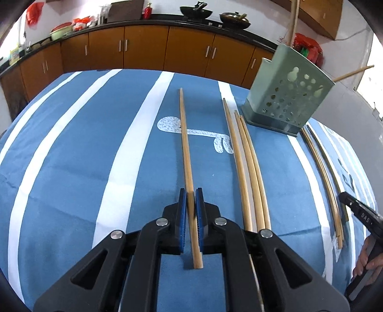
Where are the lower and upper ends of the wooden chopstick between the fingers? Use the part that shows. (197, 268) and (180, 88)
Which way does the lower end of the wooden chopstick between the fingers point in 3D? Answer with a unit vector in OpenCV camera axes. [0.09, 0.78, -0.61]
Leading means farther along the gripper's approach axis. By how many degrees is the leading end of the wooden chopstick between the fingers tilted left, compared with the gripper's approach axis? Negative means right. 6
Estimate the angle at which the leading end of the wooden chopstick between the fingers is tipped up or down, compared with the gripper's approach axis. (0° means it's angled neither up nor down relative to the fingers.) 36 degrees up.
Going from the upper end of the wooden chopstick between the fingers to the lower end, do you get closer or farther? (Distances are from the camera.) Closer.
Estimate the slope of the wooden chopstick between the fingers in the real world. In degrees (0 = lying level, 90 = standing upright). 0 degrees.
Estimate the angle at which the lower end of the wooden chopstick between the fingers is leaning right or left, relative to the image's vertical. 5 degrees right.
